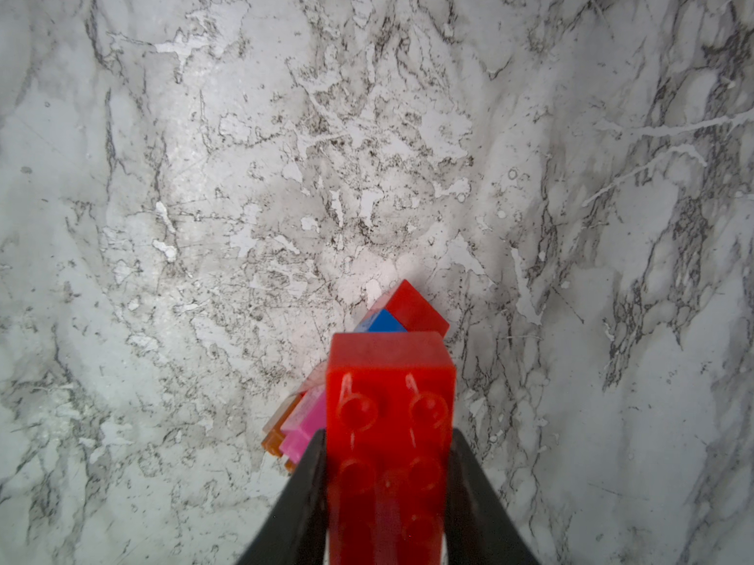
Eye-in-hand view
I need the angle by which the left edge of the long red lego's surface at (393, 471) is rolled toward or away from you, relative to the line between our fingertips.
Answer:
toward me by 4°
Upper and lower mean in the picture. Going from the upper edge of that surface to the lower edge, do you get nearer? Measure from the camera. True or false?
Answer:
false
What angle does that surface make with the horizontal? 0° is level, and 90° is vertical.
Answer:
6°
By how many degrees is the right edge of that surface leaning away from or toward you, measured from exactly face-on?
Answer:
away from me by 5°
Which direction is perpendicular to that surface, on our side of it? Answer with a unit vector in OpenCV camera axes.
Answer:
[0.02, 0.16, -0.99]
